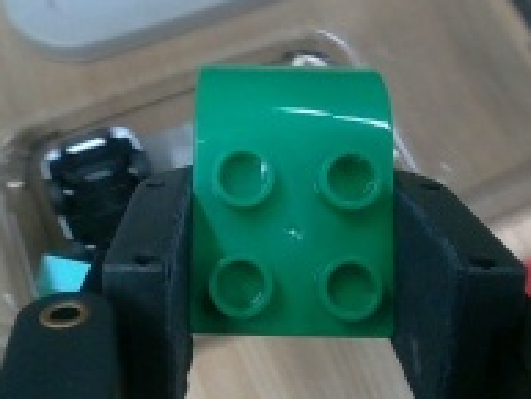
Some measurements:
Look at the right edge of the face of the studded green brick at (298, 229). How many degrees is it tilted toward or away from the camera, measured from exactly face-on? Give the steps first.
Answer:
Normal (right, down, forward): [0.02, -0.04, -1.00]
Result: Away from the camera by 4 deg
